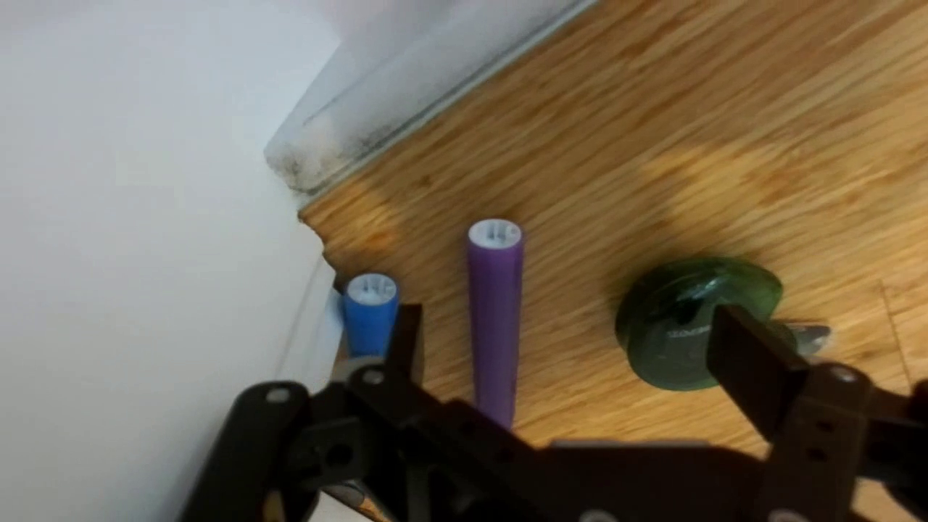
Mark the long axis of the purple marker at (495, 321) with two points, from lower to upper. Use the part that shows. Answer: (496, 428) and (494, 219)
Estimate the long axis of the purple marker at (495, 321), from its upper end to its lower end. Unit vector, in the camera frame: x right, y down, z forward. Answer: [0.04, 0.80, 0.60]
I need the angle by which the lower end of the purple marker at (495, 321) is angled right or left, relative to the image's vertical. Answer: 1° right.
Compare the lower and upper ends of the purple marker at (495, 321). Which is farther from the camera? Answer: Lower.
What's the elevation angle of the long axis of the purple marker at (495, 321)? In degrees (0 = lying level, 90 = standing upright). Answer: 0°.
